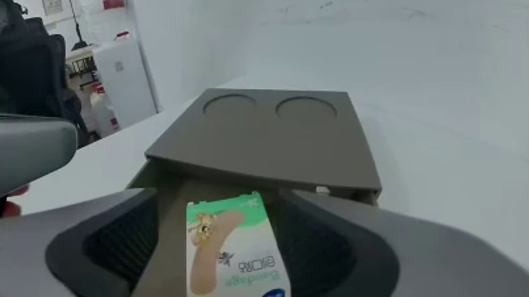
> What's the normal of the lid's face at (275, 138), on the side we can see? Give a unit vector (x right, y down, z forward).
[-0.02, -0.74, -0.67]
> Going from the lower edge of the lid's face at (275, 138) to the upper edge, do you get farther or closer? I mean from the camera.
farther
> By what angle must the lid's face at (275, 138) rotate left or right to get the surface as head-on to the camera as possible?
0 degrees
